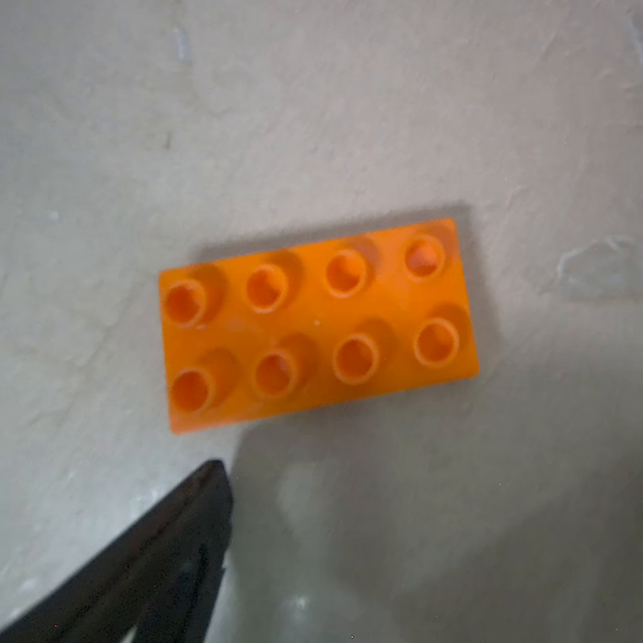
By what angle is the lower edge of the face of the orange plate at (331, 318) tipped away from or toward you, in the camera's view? 2° away
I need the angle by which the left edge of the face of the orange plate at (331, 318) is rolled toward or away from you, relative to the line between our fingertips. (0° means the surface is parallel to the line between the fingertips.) 3° toward
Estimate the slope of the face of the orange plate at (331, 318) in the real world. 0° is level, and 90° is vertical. 2°
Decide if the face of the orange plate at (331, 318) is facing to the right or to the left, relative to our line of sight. left
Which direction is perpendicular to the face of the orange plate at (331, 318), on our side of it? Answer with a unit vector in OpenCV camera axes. (-0.24, 0.04, -0.97)
